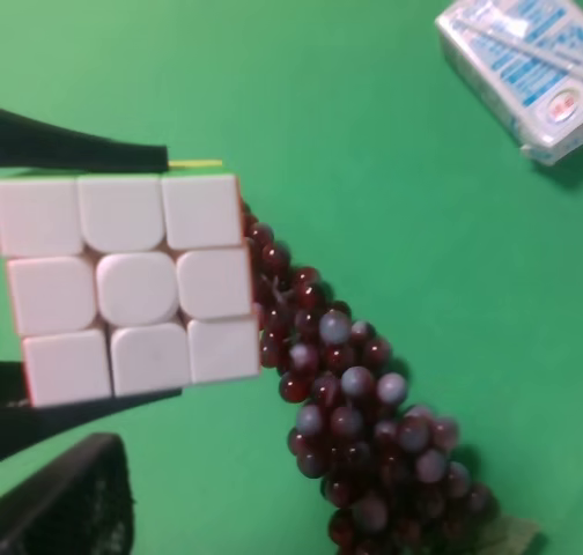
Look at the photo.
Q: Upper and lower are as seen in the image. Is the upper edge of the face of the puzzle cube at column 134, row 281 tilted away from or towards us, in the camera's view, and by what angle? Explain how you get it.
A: Normal (right, down, forward): (0.12, 0.29, -0.95)
Result: 17° towards
